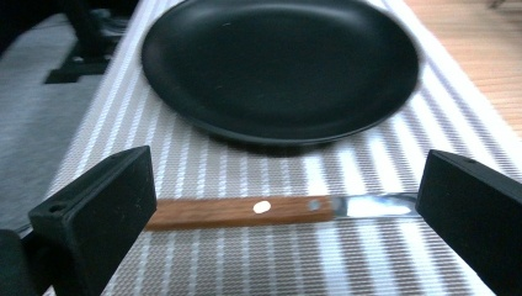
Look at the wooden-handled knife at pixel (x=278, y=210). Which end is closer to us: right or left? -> the left end
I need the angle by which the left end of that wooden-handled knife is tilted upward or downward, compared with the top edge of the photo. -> downward by 3°
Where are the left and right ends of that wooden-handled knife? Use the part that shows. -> (x=146, y=216) and (x=418, y=203)
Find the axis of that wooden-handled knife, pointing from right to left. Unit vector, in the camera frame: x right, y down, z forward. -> (-0.99, 0.02, -0.14)
